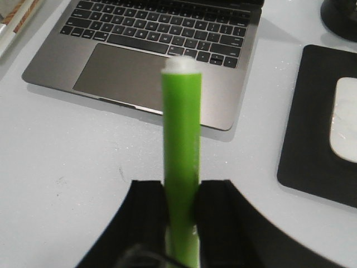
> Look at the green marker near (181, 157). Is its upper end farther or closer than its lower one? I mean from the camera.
Closer.
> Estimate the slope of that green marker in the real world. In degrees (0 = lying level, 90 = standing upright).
39°.
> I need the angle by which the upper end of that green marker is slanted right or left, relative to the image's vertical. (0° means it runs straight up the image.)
Left by 1°.
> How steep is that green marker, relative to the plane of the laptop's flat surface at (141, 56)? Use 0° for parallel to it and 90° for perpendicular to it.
42°.
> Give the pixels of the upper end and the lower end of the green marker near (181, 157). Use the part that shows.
(180, 56) and (183, 267)
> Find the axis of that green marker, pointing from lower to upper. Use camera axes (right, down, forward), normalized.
(-0.02, -0.95, -0.30)
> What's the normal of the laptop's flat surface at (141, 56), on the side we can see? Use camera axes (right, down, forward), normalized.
(-0.08, -0.41, -0.91)
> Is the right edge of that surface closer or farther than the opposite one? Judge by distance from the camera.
Closer.
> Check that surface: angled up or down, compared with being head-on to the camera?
Up.
